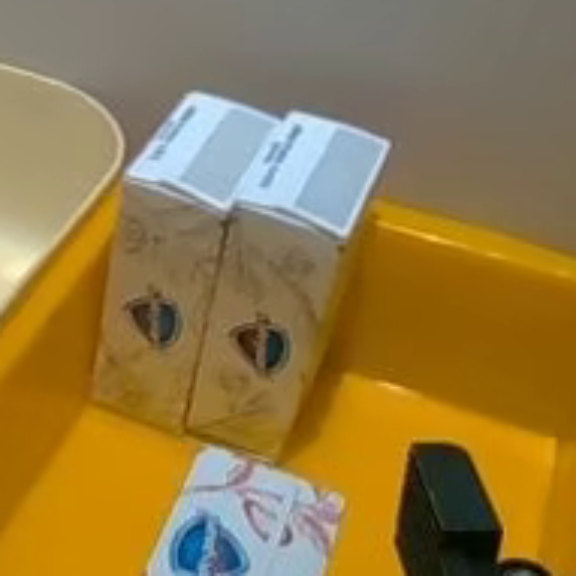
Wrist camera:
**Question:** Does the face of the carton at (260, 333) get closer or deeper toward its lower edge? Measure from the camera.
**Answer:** Deeper

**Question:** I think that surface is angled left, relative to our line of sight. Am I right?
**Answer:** Yes

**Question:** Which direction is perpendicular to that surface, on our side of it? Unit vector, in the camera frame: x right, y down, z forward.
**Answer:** [-0.27, 0.56, -0.79]

